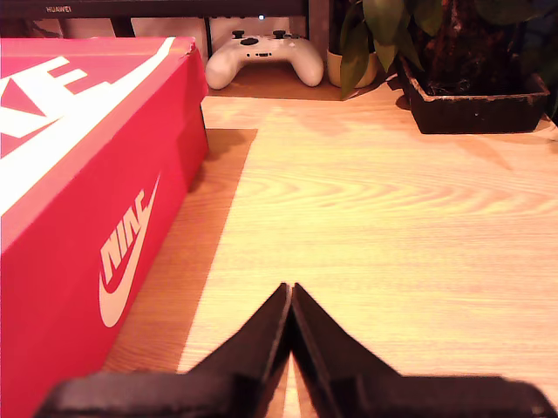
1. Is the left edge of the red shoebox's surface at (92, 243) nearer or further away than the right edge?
Nearer
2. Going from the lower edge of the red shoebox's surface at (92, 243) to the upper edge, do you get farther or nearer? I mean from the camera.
Nearer
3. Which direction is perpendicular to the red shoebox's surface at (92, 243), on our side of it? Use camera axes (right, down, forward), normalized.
x=0.99, y=0.08, z=-0.09
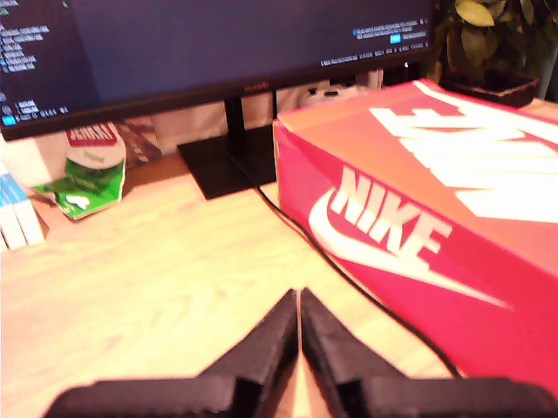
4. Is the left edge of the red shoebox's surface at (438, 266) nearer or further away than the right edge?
Further away
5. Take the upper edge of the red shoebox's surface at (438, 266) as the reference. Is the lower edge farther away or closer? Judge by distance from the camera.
Farther away
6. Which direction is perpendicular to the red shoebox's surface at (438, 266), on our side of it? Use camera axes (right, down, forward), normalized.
x=-0.87, y=0.27, z=-0.40
